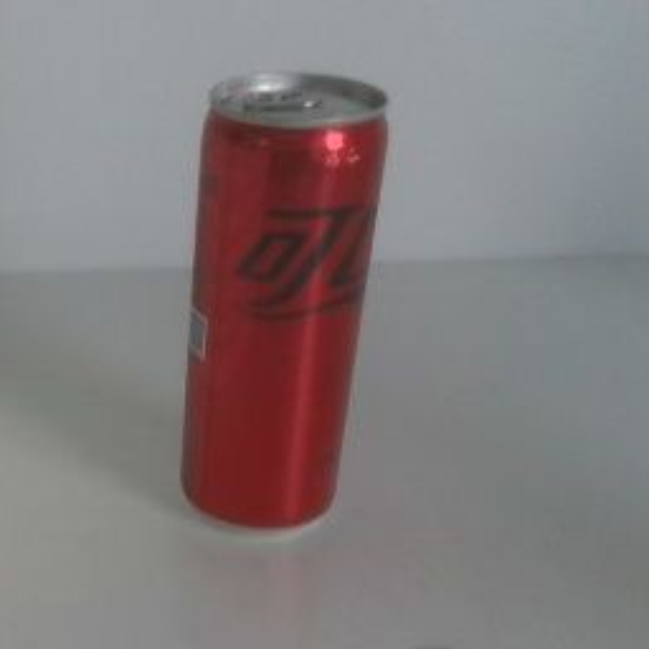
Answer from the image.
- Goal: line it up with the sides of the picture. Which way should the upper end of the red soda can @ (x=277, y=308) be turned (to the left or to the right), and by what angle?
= turn it 6 deg left
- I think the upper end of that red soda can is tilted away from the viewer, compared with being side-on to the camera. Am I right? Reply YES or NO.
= NO
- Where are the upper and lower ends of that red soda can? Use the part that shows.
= (x=300, y=75) and (x=257, y=528)
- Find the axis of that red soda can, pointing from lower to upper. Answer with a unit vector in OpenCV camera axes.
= [0.09, -0.89, -0.45]
